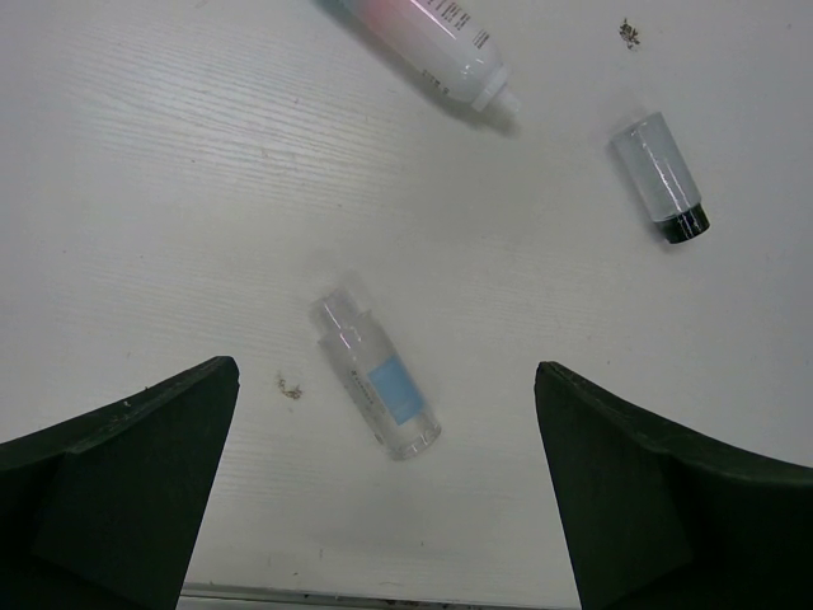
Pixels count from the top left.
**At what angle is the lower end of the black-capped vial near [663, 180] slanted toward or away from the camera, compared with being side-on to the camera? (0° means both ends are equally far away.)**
Away by 7°.

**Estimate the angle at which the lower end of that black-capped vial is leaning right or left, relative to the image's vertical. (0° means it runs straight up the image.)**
Right by 26°.

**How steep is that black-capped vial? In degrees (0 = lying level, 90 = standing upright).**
1°.

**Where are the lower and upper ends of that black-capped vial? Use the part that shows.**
[691, 239] and [634, 122]

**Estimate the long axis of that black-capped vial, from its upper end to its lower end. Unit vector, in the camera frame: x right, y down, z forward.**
[0.49, 0.87, 0.10]

